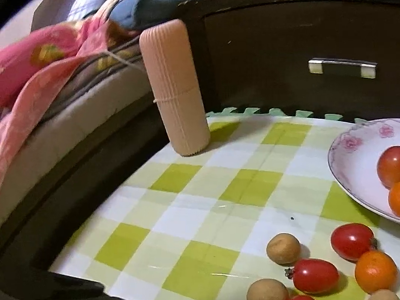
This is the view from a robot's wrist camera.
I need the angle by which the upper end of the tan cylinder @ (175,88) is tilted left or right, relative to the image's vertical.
15° left
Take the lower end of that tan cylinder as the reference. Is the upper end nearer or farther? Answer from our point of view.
nearer
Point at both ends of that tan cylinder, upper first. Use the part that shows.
(160,23) and (194,153)
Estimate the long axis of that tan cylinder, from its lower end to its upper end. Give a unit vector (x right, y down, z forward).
[-0.27, -0.83, -0.49]
